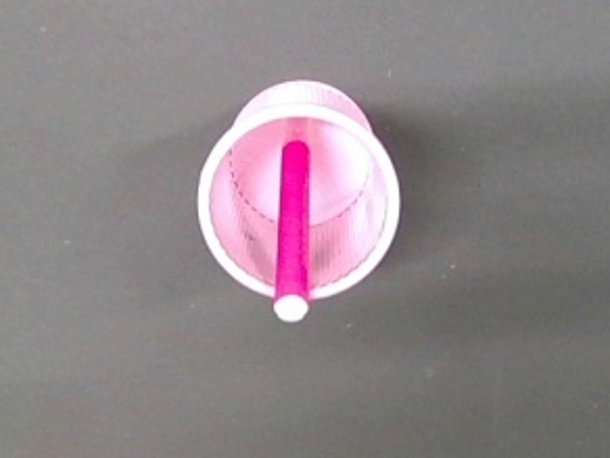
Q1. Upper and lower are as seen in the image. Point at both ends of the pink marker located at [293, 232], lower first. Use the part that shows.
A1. [291, 321] and [294, 140]

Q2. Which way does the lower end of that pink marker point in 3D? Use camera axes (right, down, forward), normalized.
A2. (-0.01, 0.74, -0.67)

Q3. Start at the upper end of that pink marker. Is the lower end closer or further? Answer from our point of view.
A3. Closer

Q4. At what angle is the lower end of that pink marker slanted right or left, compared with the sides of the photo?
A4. Left by 1°

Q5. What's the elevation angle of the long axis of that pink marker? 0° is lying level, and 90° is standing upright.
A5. 59°

